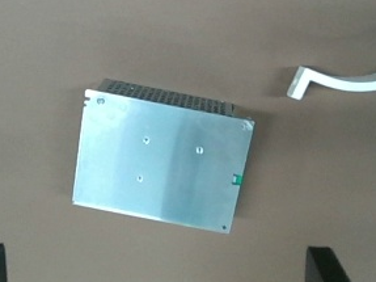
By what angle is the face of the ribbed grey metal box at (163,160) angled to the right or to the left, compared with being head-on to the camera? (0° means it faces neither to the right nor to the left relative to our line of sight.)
7 degrees left

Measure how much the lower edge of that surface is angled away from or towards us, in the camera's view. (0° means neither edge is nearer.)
23 degrees away

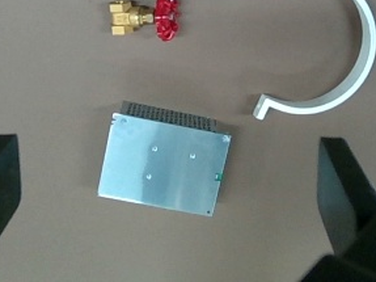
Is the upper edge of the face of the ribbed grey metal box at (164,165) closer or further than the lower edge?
Closer

